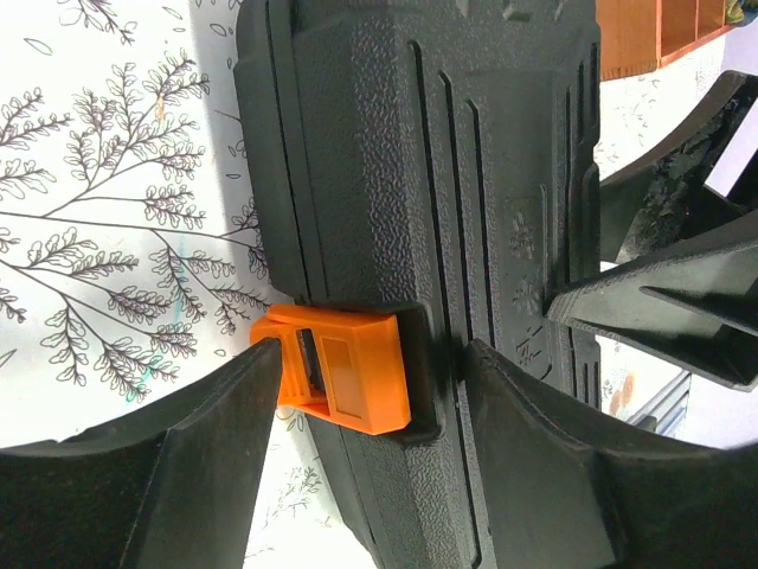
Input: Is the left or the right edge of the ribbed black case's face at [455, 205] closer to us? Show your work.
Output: Normal (right, down, forward): [0.69, 0.12, -0.71]
Result: Left
